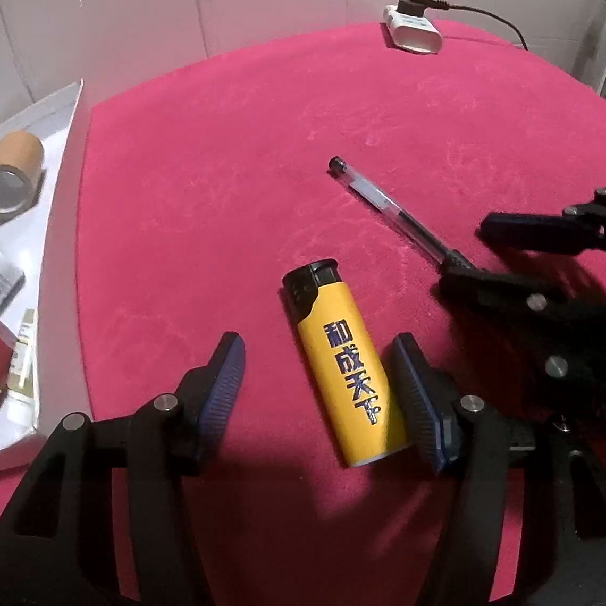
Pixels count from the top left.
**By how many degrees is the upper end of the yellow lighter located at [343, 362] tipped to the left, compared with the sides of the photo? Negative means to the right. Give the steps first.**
Ends: upper [305, 265]; lower [381, 458]
Result: 21

